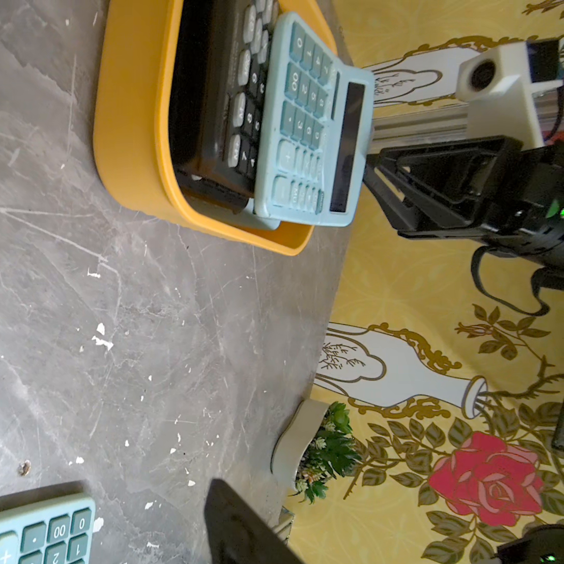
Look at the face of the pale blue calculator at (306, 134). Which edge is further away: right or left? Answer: right
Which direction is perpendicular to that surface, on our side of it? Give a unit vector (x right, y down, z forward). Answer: x=0.92, y=0.12, z=-0.37
